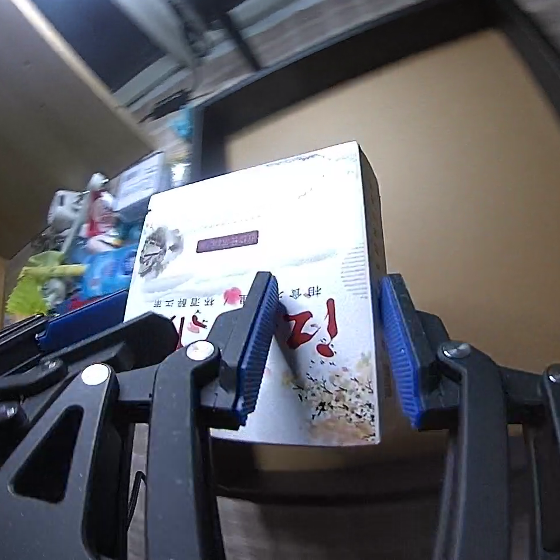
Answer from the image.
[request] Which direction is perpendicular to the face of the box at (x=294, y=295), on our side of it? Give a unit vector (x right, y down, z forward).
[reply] (-0.45, -0.29, -0.85)
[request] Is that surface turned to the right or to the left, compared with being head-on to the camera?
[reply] left
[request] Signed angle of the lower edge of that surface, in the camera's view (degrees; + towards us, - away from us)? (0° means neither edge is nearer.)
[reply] 16
